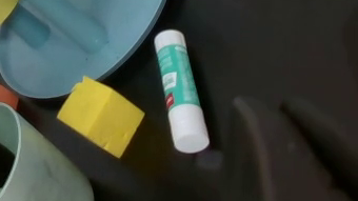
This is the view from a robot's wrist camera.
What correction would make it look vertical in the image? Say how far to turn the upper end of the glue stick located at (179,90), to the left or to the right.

Turn it 12 deg right

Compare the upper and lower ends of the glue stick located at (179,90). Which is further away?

Upper

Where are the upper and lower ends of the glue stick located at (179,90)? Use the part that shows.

(166,30) and (192,153)

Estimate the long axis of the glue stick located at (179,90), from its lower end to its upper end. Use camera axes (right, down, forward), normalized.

x=-0.14, y=-0.79, z=0.59

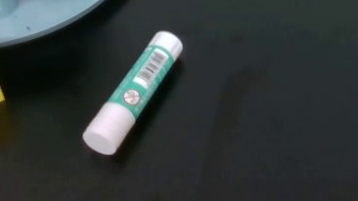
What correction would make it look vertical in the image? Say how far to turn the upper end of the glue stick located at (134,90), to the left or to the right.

Turn it 33 deg left

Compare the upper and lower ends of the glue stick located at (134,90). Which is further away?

Upper

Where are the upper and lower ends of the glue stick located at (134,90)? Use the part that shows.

(171,33) and (95,151)

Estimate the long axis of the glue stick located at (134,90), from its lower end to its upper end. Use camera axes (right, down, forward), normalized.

x=0.39, y=-0.73, z=0.56

